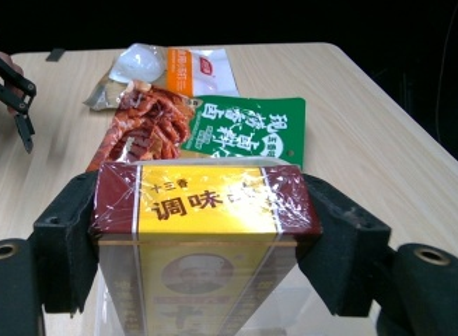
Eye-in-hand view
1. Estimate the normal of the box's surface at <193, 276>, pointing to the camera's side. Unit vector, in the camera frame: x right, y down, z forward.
[0.16, 0.72, -0.67]
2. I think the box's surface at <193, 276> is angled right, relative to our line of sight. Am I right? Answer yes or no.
yes
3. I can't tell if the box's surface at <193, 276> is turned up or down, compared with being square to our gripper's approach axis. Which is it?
down
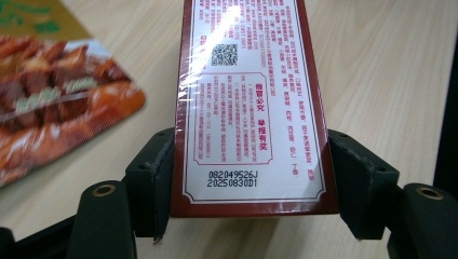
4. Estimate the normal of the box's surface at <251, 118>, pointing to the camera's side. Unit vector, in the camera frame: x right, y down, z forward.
[0.01, -0.36, -0.93]
